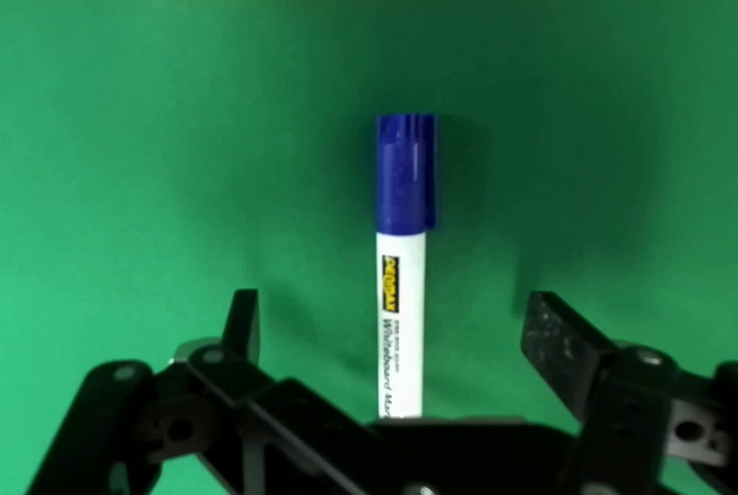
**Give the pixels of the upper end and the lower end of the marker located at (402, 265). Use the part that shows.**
(407, 114) and (398, 418)

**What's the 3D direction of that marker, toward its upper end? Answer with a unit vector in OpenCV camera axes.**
(0.01, -0.97, -0.25)

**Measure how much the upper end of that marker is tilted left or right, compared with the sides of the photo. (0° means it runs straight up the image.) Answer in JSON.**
{"direction": "right", "degrees": 2}

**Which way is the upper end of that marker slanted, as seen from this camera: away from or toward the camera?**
toward

